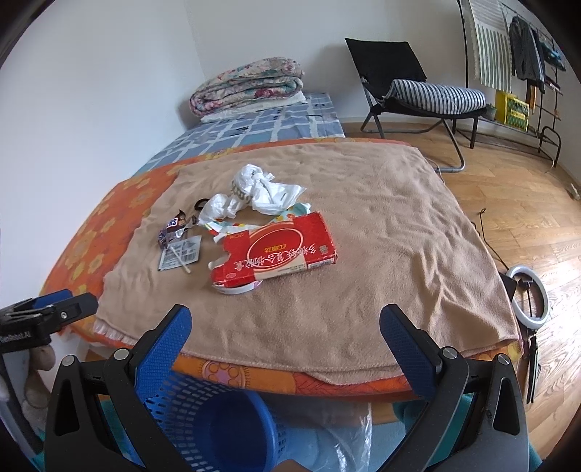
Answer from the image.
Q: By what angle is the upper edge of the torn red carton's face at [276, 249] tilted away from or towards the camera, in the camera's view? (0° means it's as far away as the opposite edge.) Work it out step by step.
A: Normal (right, down, forward): [-0.12, -0.65, -0.75]
Result: away by 38 deg
